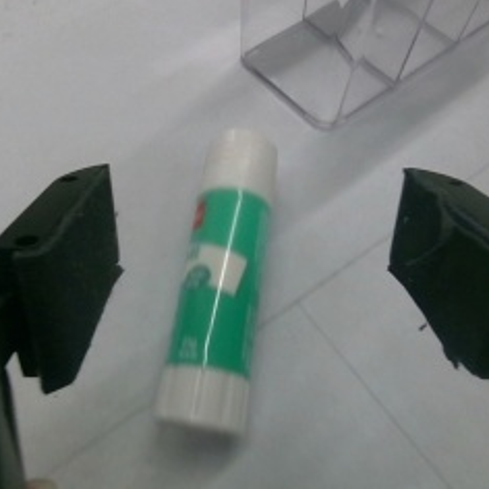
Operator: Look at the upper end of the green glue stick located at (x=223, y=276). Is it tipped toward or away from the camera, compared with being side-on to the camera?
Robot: away
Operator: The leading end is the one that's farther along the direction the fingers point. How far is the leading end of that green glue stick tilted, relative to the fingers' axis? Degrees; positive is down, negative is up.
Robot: -46
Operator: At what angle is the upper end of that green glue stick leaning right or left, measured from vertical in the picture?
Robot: right by 9°
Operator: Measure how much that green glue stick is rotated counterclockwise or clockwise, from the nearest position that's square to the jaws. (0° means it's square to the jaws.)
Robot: clockwise by 11°
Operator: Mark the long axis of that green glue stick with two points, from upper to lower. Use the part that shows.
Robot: (x=245, y=131) and (x=199, y=429)
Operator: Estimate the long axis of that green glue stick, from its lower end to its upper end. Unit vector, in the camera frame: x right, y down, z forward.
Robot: (0.12, -0.89, 0.43)
